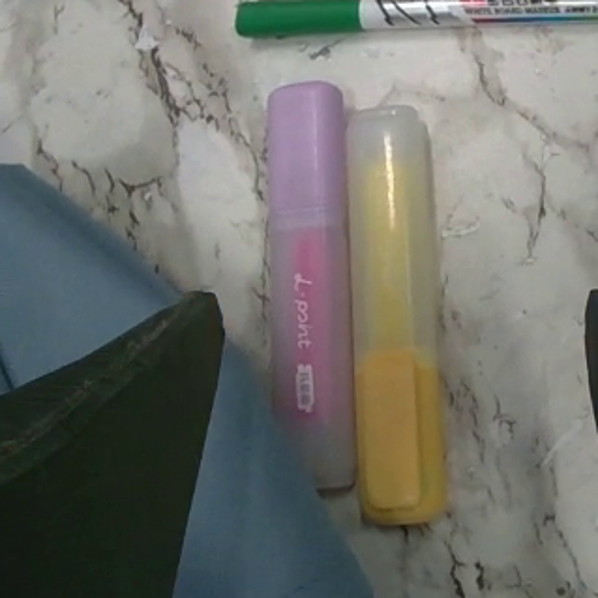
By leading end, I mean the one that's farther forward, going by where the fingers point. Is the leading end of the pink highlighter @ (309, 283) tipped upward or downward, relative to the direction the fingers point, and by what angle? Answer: Up by 27°
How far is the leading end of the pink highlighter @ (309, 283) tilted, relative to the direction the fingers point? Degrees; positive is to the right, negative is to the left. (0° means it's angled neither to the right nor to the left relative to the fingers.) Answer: -4
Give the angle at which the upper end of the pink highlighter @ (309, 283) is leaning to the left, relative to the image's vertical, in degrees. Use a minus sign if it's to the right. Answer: 2
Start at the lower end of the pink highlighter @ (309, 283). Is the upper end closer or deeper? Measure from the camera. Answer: Deeper
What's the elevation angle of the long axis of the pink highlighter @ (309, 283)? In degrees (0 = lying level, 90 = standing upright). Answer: 3°
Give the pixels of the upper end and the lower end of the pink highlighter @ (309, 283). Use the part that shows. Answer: (302, 83) and (317, 490)
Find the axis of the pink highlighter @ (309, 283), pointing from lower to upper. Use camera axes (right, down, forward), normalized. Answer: (-0.04, -0.99, 0.12)
